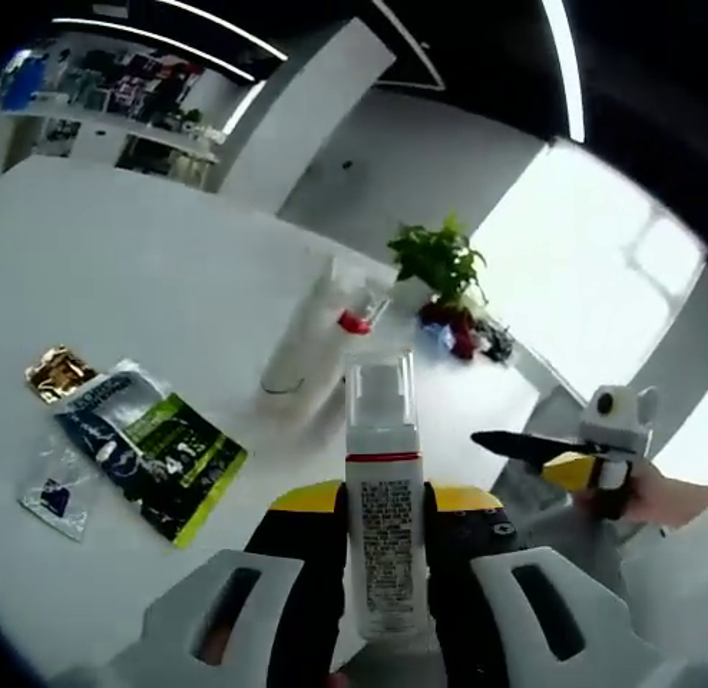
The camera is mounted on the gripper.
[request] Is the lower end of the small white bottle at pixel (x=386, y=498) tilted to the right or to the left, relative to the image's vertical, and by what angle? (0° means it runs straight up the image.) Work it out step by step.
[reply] Ends: lower (x=390, y=639); upper (x=381, y=352)
Result: right by 2°
